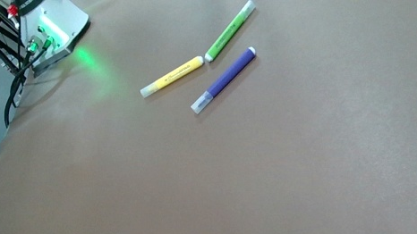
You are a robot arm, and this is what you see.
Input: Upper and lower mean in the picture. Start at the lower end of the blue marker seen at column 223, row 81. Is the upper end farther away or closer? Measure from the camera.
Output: Farther away.
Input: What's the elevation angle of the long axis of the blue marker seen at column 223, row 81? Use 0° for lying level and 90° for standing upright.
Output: 1 degree.
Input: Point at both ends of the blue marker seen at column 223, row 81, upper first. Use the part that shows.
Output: column 254, row 49 and column 193, row 111
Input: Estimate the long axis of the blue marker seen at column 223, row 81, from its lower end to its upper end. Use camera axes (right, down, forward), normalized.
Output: [0.70, -0.70, 0.11]
